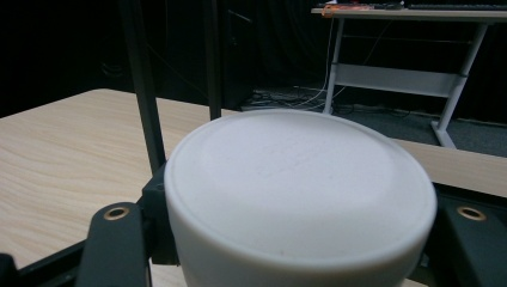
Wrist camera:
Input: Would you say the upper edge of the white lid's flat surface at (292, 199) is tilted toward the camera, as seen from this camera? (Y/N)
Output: N
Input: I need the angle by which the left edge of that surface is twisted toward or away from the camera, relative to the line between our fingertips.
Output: toward by 1°
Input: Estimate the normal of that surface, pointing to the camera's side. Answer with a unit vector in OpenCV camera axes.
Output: x=0.02, y=-0.81, z=-0.58
